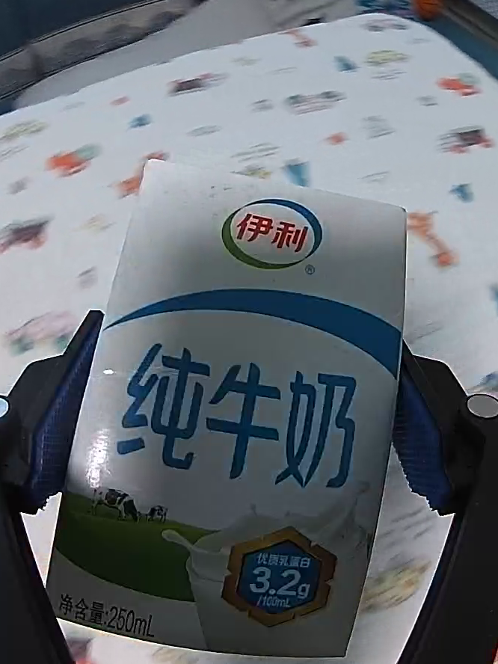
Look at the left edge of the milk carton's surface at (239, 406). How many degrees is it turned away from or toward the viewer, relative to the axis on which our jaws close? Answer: 3 degrees toward.
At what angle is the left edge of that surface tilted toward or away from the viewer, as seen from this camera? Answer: 4 degrees toward.
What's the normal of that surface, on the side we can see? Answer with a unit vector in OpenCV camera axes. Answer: [0.09, -0.25, -0.96]
